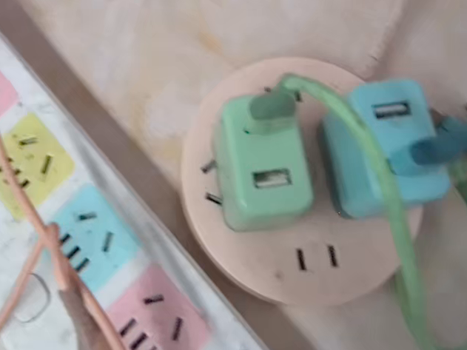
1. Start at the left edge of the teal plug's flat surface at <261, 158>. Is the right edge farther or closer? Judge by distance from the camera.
farther
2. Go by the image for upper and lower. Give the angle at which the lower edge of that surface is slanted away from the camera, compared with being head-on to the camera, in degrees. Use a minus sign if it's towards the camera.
-12
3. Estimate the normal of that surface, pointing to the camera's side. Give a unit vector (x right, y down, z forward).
[0.09, -0.18, -0.98]
